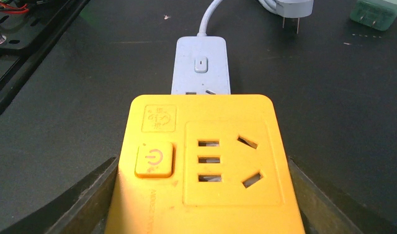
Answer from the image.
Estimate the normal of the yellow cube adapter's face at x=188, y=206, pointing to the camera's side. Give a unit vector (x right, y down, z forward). x=0.01, y=-0.53, z=-0.85
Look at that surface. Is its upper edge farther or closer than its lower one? Farther.
